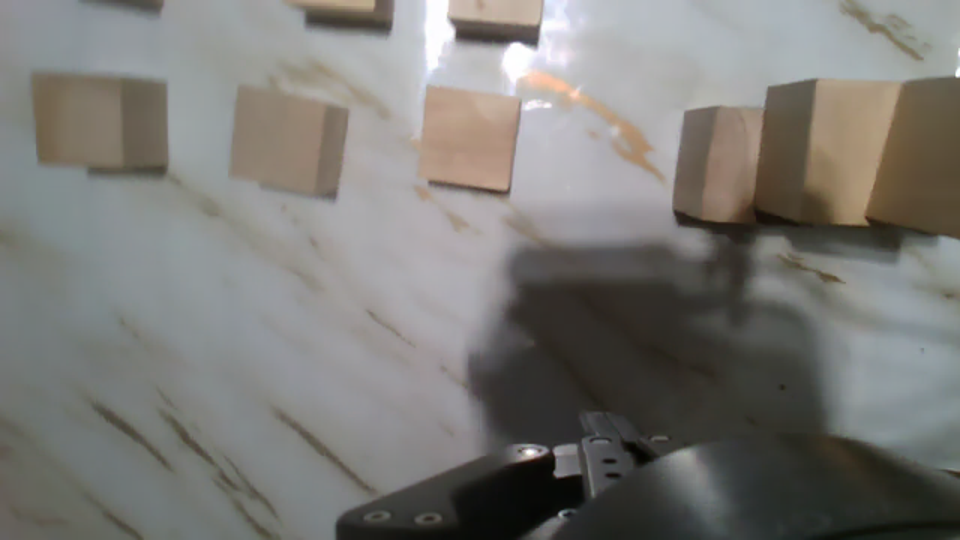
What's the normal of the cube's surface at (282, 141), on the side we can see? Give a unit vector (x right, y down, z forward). x=-0.04, y=0.21, z=-0.98
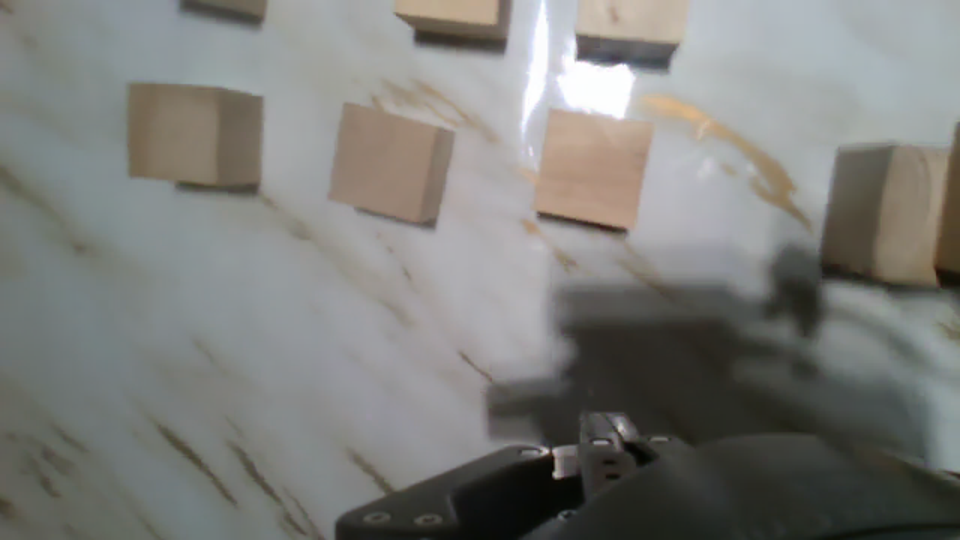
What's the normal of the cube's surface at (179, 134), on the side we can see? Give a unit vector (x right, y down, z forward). x=-0.13, y=0.13, z=-0.98
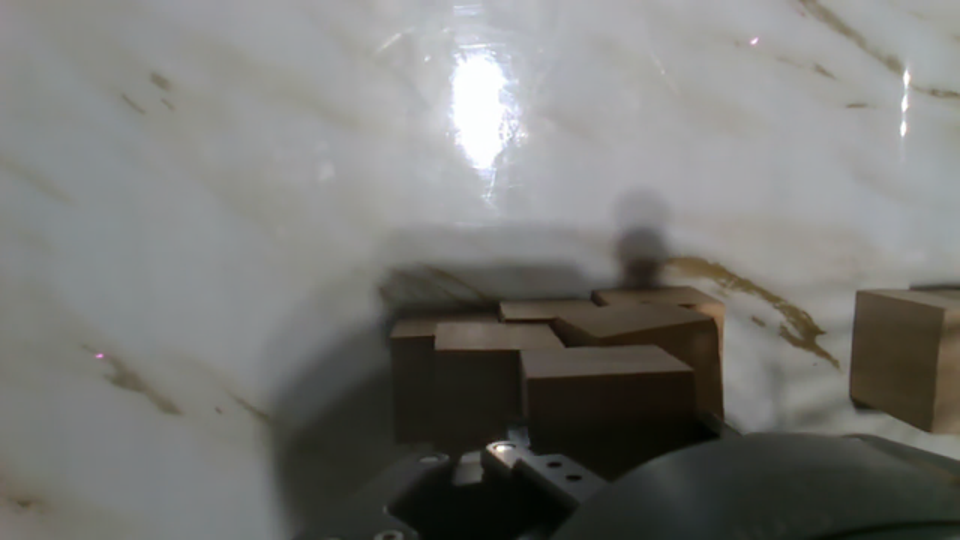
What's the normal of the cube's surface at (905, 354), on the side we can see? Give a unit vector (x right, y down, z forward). x=-1.00, y=0.00, z=-0.08
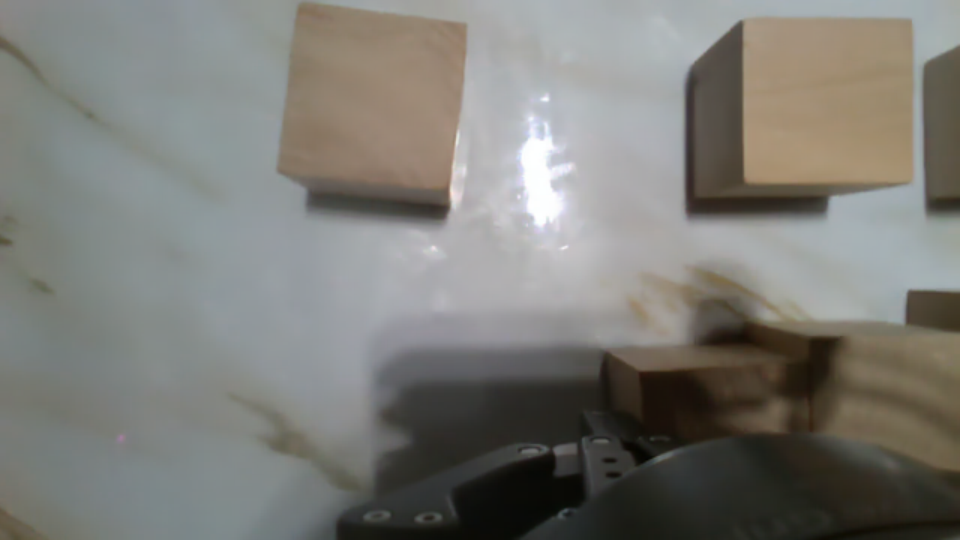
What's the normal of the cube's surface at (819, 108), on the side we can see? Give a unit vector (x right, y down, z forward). x=-0.02, y=0.01, z=-1.00
